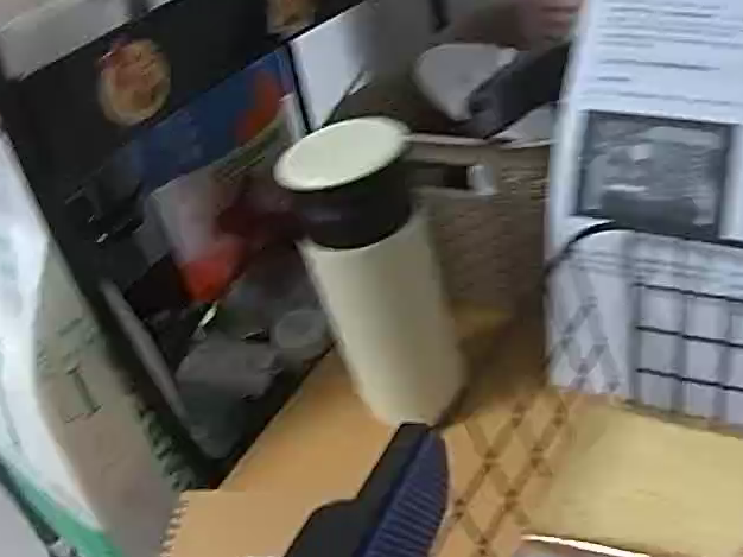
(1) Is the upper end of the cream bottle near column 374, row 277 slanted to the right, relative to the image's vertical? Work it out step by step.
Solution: Ends: upper column 335, row 122; lower column 422, row 430
Result: No.
